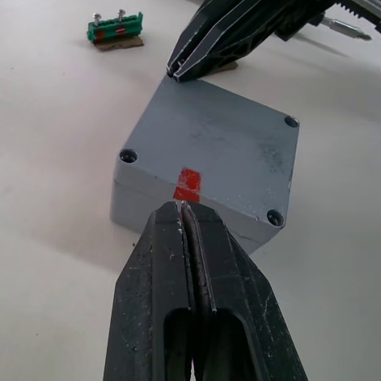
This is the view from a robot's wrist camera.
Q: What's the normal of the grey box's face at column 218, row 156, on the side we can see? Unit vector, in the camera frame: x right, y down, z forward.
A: [0.30, -0.49, -0.82]
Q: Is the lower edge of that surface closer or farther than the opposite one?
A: Closer.
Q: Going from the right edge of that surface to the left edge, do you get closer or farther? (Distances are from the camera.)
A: Closer.
